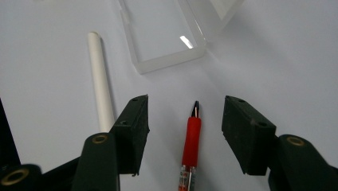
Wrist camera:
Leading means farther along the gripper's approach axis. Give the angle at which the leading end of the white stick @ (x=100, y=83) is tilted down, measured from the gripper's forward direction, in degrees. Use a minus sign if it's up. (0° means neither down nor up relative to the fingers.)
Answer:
-52
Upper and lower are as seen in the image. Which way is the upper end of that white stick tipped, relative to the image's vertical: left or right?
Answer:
Left.
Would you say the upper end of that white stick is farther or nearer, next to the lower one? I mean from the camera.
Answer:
Farther.
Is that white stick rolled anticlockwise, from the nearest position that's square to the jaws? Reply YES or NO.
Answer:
YES
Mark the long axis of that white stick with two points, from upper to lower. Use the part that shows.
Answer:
(x=92, y=32) and (x=108, y=131)
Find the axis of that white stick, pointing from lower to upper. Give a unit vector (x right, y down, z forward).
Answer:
(-0.28, -0.90, 0.33)
